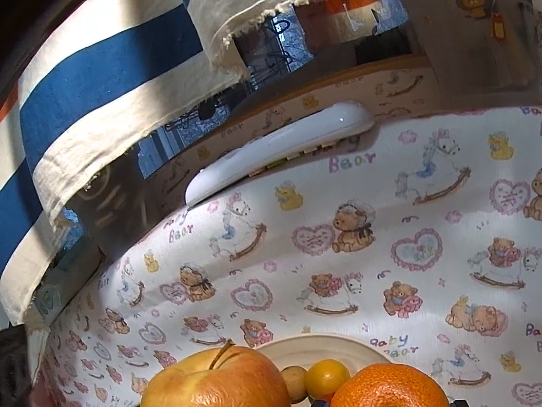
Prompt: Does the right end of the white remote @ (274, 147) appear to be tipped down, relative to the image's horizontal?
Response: No

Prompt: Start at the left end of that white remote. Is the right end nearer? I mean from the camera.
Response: Yes

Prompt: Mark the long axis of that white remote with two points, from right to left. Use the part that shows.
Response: (372, 112) and (183, 198)

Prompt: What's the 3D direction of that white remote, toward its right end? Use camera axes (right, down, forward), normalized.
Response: (0.81, -0.30, -0.51)

